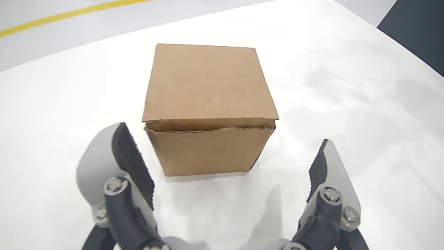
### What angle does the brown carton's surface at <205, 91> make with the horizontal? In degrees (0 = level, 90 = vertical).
4 deg

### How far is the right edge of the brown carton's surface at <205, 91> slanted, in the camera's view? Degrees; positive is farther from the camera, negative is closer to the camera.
5

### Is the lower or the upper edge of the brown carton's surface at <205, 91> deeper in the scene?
Upper

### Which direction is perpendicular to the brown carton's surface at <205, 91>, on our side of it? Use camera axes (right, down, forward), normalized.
(0.12, -0.59, -0.80)

